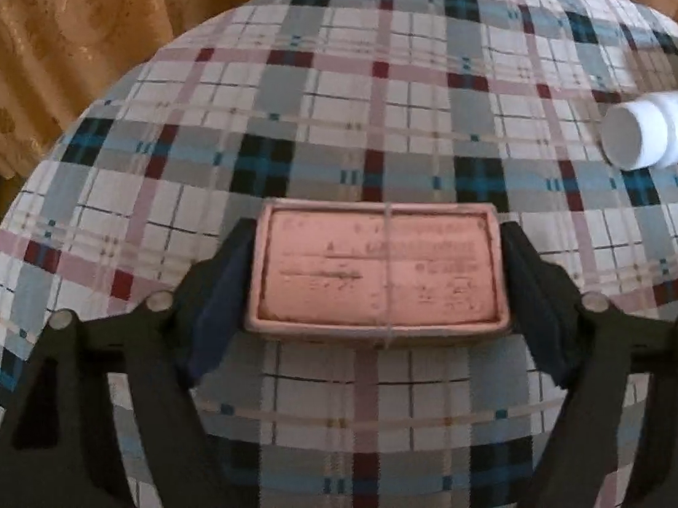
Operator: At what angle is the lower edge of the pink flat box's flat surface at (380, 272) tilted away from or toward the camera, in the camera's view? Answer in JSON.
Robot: {"direction": "toward", "degrees": 15}
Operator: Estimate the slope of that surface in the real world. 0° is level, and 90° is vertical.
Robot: 4 degrees
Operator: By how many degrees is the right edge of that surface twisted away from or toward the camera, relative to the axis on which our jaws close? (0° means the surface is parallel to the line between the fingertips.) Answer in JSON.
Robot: {"direction": "away", "degrees": 2}
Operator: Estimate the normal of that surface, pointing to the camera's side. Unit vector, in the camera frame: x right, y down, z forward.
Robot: [-0.04, -0.30, -0.95]
